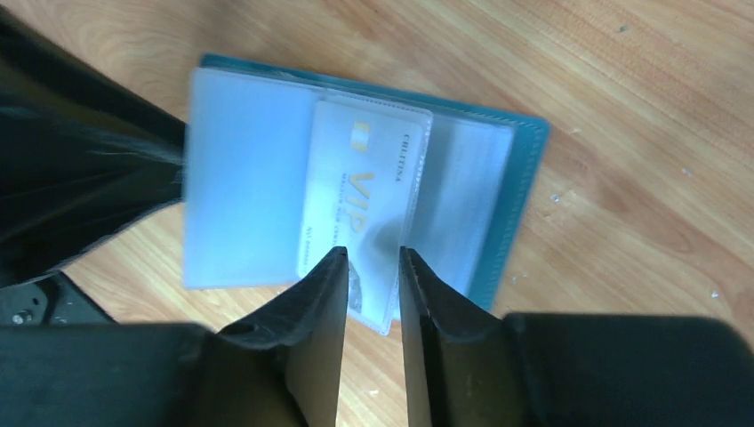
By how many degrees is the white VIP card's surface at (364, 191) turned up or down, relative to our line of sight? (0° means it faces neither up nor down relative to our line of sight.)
down by 11°
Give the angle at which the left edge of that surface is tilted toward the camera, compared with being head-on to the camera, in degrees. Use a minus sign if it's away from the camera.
-32
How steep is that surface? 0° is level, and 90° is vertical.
11°
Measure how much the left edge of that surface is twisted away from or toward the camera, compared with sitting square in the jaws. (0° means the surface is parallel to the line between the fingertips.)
away from the camera by 29°
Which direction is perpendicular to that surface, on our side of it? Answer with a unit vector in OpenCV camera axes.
x=-0.49, y=0.21, z=-0.84
